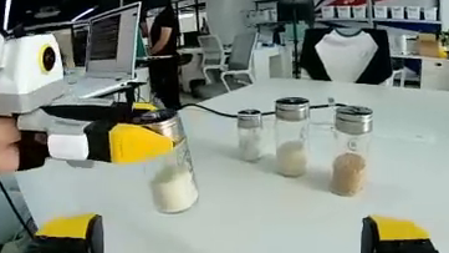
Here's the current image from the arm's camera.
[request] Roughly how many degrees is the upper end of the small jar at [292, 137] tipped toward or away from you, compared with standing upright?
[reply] 0°
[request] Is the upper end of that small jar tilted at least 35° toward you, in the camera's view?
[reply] No
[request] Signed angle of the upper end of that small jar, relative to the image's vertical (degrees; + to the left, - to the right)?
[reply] 0
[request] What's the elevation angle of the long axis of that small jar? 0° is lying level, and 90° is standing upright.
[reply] 90°
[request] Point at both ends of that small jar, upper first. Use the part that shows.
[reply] [291, 98] and [291, 176]
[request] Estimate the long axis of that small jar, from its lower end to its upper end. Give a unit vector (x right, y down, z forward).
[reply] (-0.08, -0.94, -0.32)
